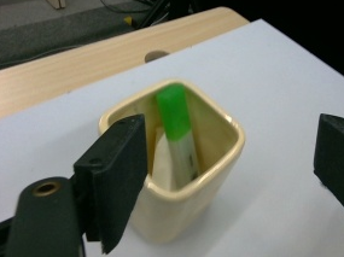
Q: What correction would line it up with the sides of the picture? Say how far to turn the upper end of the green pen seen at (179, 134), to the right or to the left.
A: turn it right by 12°
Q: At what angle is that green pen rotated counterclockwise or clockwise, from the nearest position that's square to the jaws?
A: CCW by 8°
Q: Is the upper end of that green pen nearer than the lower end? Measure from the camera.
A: yes
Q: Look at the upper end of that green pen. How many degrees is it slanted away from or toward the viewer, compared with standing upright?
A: away by 27°
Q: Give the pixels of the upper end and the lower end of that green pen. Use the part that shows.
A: (169, 84) and (190, 185)
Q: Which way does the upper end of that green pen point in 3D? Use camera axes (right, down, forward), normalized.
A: x=-0.20, y=-0.90, z=-0.40
